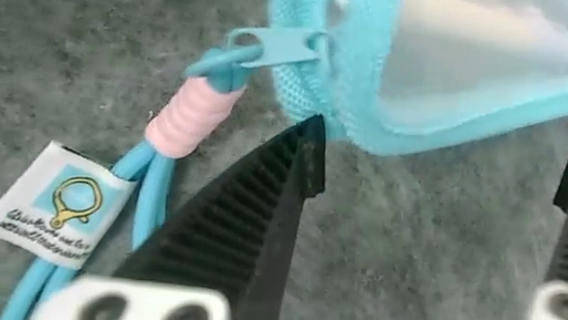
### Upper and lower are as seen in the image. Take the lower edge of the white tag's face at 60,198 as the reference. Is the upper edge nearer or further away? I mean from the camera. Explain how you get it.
Normal (right, down, forward): [0.24, 0.14, -0.96]
Result: Nearer.

